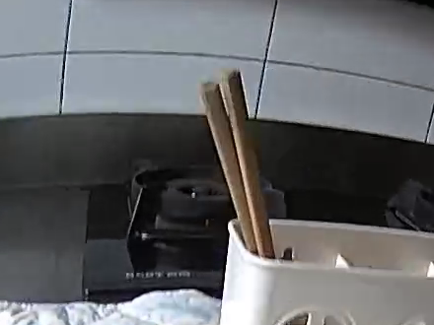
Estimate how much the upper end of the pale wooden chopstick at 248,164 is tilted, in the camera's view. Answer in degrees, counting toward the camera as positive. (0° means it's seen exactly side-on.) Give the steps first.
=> Ends: upper 229,70; lower 268,260
Axis, lower to upper (right, down, forward): x=-0.21, y=-0.84, z=-0.50
Result: 32
